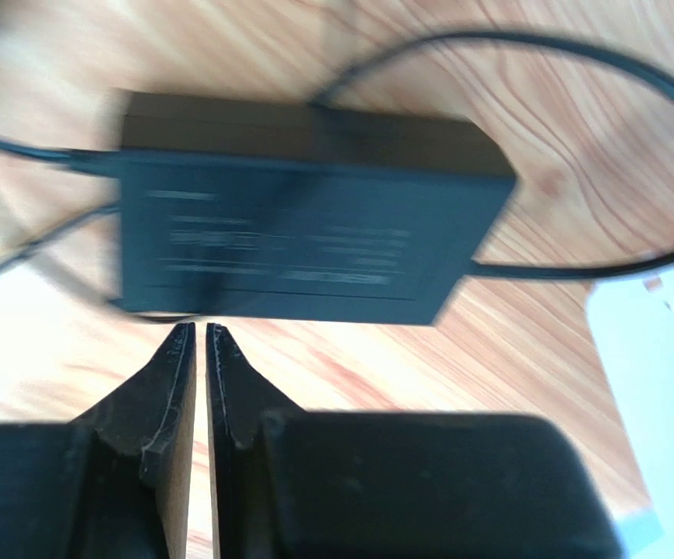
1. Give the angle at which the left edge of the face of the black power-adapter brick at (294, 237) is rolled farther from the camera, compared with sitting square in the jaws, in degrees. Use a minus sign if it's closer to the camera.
1
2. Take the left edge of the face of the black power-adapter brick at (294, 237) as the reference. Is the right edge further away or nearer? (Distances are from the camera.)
Further away
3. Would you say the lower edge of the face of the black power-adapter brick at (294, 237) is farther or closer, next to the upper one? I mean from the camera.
Farther
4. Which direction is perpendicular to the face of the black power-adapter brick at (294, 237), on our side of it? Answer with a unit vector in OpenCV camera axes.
[0.18, 0.67, -0.72]
